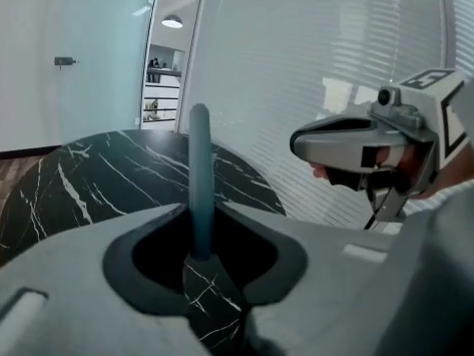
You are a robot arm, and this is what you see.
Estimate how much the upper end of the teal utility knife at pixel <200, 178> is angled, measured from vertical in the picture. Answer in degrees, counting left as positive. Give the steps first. Ends: upper <198, 103>; lower <203, 260>
Result: 2
